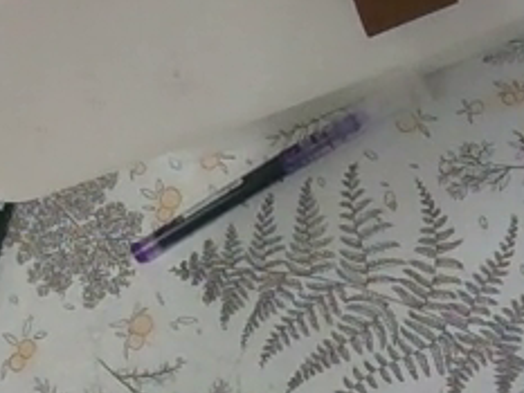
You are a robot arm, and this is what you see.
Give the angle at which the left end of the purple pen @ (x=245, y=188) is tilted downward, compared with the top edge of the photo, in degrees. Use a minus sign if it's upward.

31

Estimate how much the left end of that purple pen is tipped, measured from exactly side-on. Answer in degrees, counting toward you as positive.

-7

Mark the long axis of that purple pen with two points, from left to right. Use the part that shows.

(x=134, y=256) and (x=362, y=117)

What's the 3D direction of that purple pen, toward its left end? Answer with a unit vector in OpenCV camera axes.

x=-0.86, y=0.50, z=0.11

